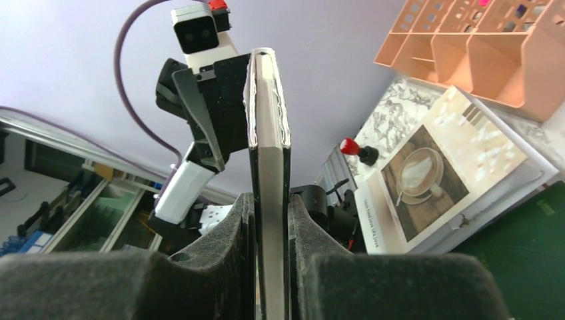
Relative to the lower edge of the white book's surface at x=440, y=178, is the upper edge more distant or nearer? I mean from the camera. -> More distant
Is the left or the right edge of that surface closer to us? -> Right
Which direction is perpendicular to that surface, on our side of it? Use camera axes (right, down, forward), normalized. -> (-0.90, -0.35, -0.25)
